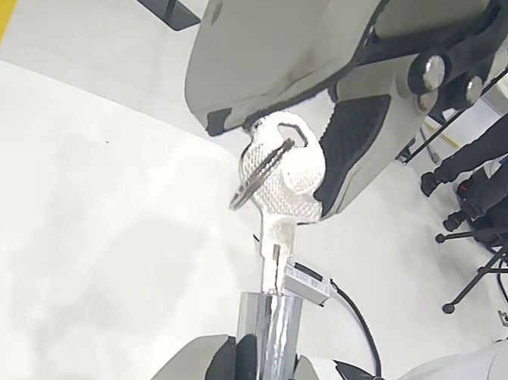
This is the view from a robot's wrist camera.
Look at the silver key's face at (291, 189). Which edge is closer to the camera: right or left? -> Left.
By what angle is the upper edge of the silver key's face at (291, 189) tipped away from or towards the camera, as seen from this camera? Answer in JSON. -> {"direction": "away", "degrees": 3}
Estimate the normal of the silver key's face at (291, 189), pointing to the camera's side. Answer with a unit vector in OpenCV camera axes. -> [0.40, -0.05, -0.91]
